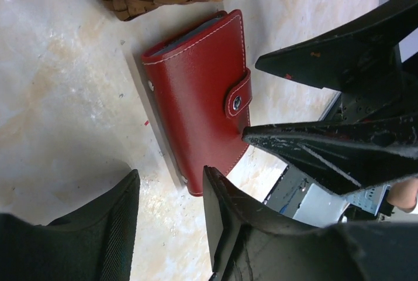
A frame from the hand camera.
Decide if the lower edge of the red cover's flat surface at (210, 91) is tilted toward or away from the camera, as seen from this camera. Away from the camera.
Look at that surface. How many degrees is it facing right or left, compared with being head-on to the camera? 49 degrees right.
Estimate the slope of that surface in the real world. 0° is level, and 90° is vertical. 4 degrees.
